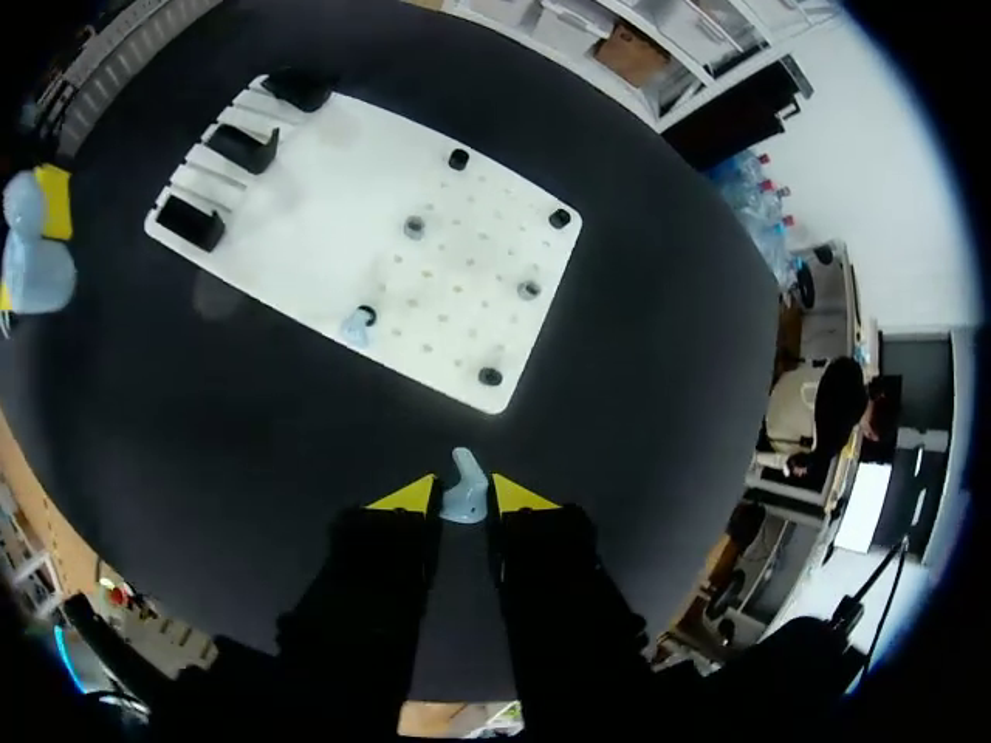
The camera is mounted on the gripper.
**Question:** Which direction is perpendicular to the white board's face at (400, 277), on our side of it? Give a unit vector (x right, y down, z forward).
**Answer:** x=0.33, y=0.05, z=-0.94

